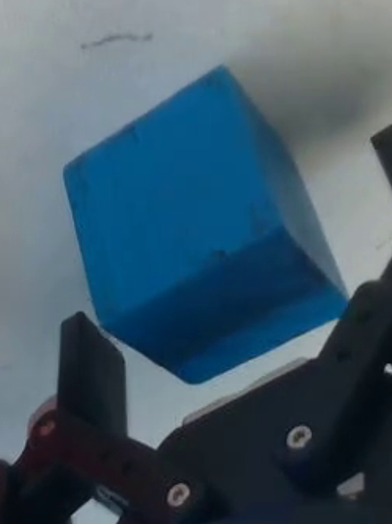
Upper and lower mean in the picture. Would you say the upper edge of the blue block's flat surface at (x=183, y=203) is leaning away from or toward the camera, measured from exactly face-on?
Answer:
away
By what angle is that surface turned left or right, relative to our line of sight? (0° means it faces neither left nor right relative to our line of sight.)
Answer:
left by 31°
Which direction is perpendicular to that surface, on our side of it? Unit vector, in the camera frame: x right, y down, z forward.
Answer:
(-0.46, -0.36, -0.81)
